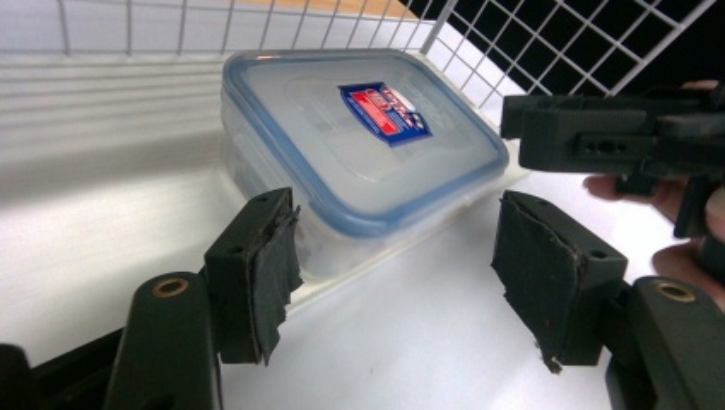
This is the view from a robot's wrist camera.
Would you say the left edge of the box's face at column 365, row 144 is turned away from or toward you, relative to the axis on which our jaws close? toward
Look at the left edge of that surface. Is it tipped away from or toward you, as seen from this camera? toward
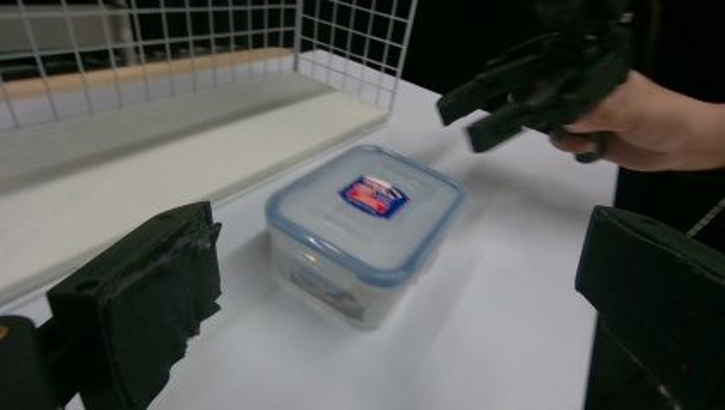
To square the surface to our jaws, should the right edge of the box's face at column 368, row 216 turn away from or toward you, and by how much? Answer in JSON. {"turn": "toward", "degrees": 10}
